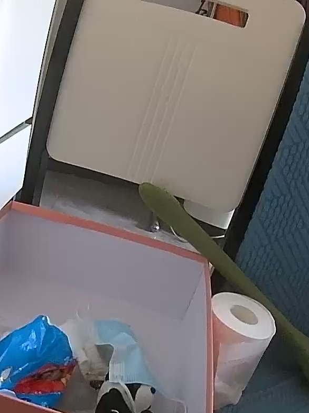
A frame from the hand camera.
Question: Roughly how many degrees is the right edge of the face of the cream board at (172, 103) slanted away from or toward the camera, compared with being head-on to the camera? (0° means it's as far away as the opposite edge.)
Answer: Toward by 6°.

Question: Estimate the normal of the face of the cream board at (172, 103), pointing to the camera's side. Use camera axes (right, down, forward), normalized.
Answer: (-0.14, 0.26, -0.96)

